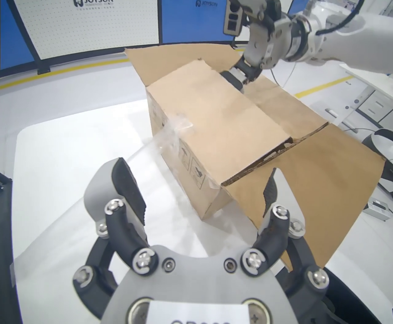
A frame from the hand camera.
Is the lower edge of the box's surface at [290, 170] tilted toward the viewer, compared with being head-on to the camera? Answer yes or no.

yes

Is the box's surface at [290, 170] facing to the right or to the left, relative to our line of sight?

right

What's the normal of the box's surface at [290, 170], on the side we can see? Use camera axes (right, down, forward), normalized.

[0.11, -0.53, -0.84]

